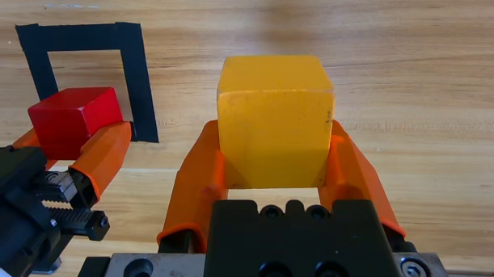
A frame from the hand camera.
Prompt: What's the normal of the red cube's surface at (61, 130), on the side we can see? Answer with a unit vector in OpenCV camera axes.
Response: (-0.12, 0.49, -0.86)

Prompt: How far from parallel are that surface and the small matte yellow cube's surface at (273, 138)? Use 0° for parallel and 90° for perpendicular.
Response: 5°.

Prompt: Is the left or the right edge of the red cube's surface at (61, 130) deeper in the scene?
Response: The left edge.

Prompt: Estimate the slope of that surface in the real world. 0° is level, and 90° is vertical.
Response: 1°.

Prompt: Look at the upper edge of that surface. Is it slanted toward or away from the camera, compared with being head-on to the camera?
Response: Toward the camera.

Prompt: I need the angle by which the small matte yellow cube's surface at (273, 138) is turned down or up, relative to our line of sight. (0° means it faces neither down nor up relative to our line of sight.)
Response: Down by 31°.

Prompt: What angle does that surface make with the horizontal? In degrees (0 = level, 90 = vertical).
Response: 5°.

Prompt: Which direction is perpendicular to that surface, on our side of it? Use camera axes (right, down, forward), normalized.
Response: (-0.04, 0.51, -0.86)

